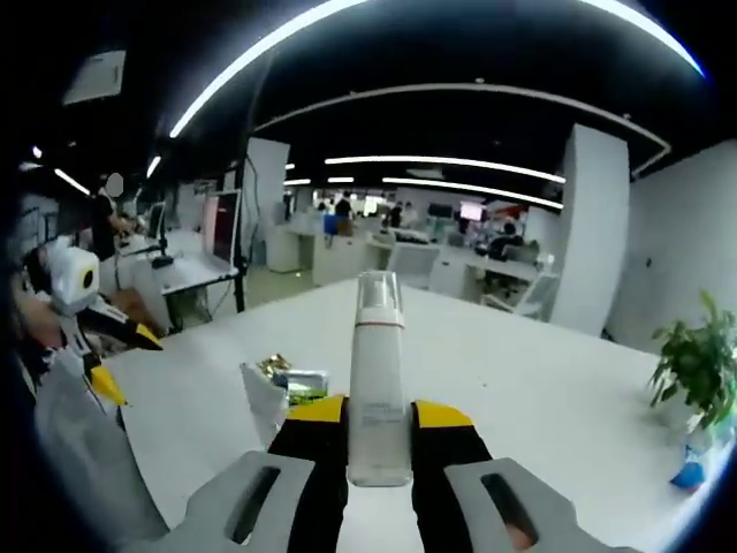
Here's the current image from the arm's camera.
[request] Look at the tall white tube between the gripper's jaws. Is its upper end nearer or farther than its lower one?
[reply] farther
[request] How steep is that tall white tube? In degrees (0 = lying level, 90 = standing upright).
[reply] 27°
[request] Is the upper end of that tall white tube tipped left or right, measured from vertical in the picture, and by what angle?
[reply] 0°
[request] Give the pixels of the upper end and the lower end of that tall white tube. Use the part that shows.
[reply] (378, 272) and (379, 486)
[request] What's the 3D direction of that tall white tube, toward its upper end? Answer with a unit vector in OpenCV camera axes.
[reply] x=0.03, y=-0.67, z=0.75
